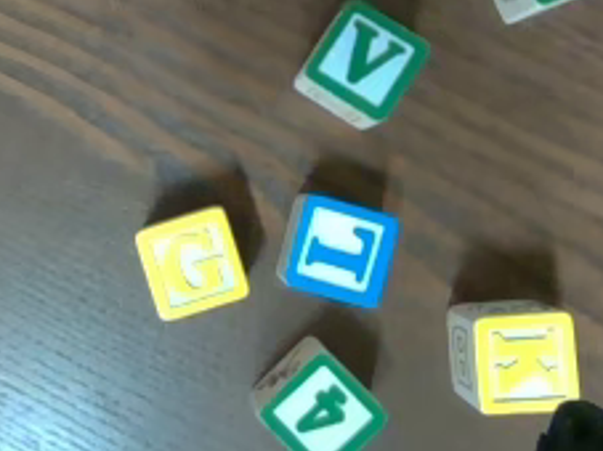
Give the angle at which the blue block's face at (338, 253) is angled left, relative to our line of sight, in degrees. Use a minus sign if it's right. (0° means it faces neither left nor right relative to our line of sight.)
-10
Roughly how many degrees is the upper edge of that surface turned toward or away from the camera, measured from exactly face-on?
toward by 5 degrees
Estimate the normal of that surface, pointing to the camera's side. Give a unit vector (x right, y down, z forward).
(0.13, 0.06, -0.99)
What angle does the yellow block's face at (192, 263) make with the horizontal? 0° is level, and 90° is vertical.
2 degrees
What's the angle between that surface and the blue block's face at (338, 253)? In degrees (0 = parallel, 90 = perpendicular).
1 degree
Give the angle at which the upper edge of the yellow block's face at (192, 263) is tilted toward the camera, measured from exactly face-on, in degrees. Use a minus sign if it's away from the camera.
7
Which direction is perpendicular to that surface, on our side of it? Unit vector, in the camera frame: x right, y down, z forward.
(0.12, 0.07, -0.99)
